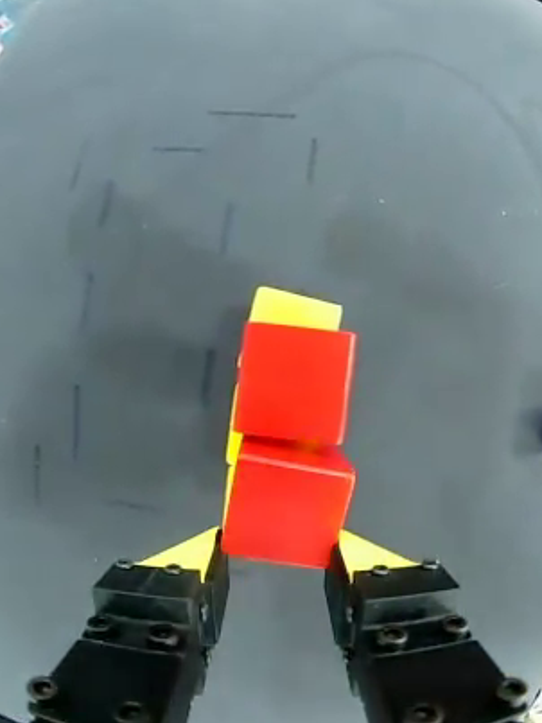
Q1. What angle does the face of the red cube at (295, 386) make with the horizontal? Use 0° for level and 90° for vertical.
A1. 3 deg

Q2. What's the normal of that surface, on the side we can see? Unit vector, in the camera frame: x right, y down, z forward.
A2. [-0.06, -0.05, -1.00]

